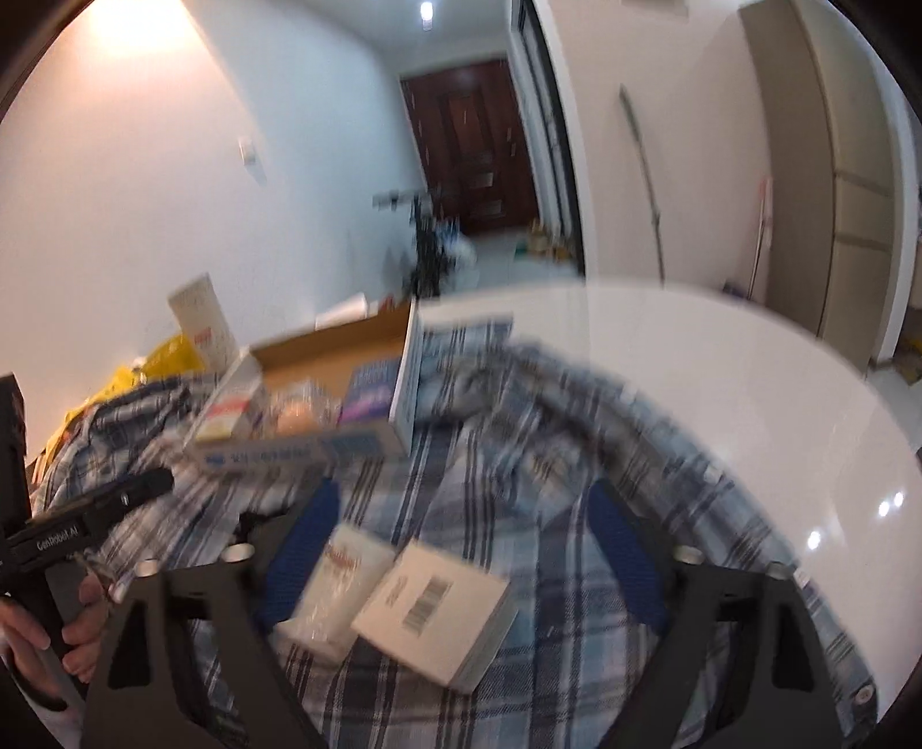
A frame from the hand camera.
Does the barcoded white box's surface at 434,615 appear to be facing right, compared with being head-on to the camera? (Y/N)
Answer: N
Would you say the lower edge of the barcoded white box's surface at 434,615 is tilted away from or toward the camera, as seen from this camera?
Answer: Toward.
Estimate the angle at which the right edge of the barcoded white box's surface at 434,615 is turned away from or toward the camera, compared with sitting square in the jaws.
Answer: 15° toward.
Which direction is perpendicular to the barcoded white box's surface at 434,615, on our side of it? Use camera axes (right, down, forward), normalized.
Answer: (-0.25, -0.81, -0.53)
